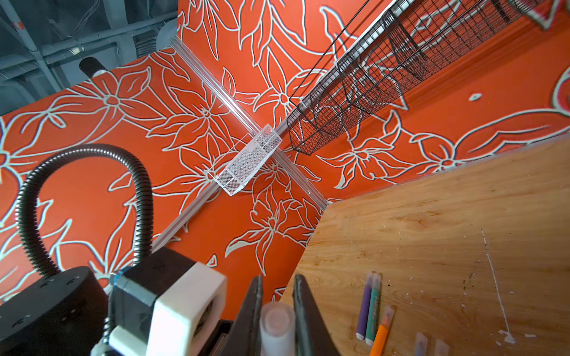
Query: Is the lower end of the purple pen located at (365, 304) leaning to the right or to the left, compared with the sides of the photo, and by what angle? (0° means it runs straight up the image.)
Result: To the left by 9°
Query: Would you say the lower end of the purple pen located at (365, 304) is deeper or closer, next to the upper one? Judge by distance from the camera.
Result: Closer
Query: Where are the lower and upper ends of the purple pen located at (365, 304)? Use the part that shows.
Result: (359, 340) and (370, 271)
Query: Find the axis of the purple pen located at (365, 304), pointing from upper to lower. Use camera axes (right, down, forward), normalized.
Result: [-0.44, 0.59, -0.67]
